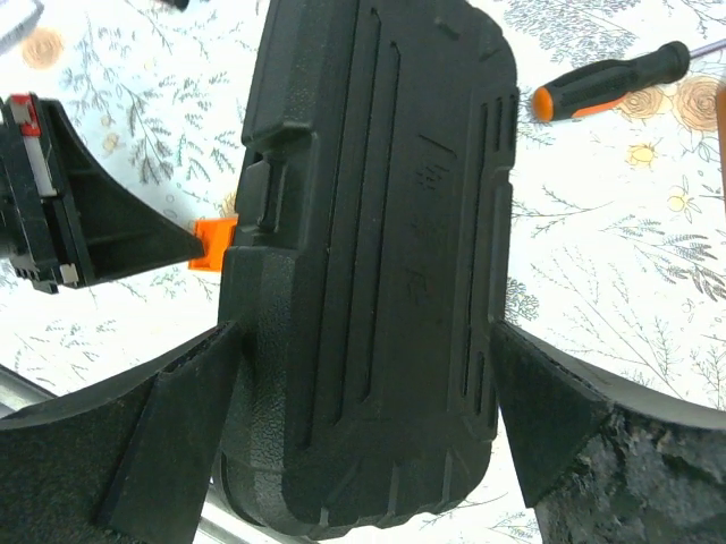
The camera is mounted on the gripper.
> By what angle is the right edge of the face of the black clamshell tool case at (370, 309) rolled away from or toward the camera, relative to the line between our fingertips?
Away from the camera by 40°.
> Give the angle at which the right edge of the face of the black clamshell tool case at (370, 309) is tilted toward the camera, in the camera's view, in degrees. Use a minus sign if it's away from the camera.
-40
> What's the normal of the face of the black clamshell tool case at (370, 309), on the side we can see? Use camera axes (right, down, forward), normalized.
(0.63, -0.01, -0.77)
